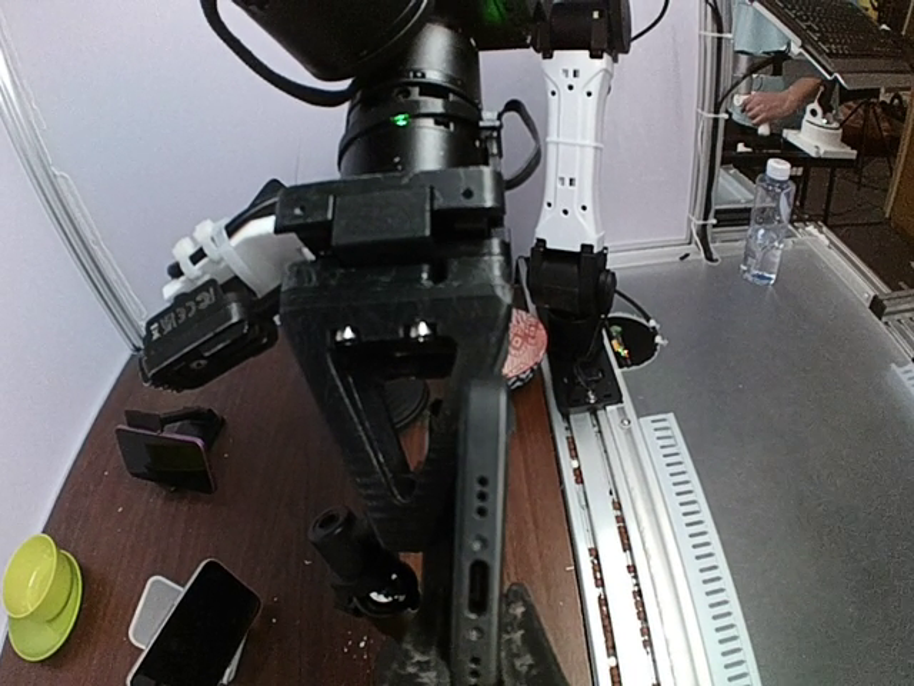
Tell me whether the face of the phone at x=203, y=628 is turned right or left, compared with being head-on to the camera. Right
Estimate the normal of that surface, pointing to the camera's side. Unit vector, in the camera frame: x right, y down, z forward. x=0.82, y=-0.32, z=-0.47
